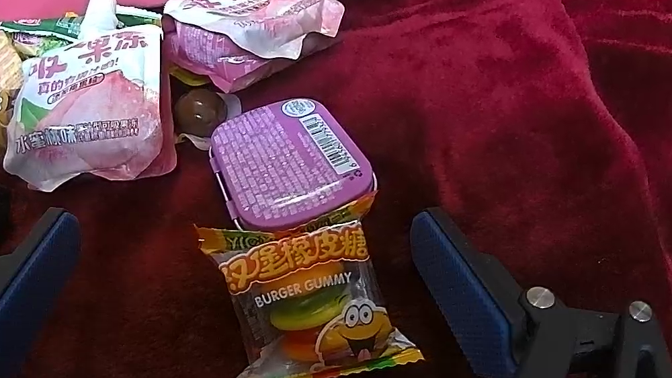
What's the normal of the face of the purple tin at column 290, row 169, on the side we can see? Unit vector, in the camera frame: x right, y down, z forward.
(-0.01, -0.62, -0.78)
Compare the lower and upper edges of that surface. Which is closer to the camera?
Lower.
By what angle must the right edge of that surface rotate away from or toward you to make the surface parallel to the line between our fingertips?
Turn it 9 degrees away from me.
